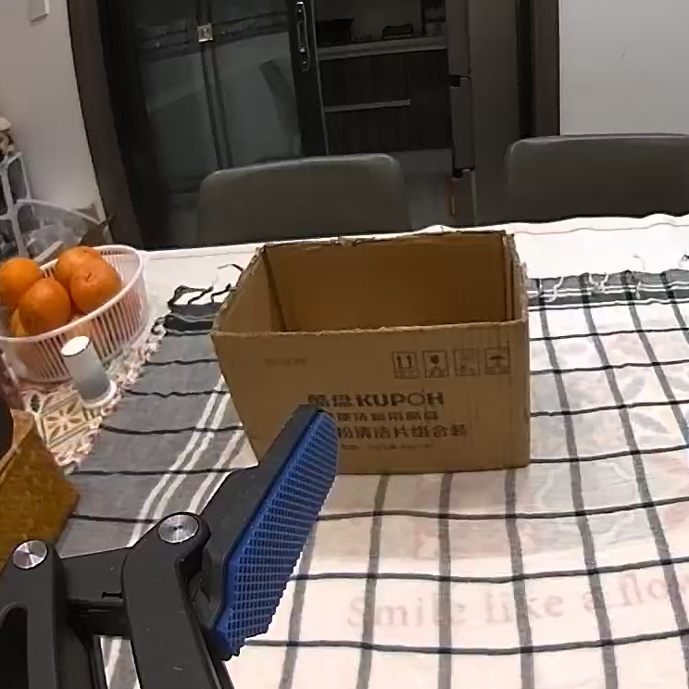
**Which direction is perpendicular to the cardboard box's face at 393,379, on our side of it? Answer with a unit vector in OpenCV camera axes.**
x=-0.17, y=0.61, z=-0.77

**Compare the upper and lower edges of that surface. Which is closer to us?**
The upper edge

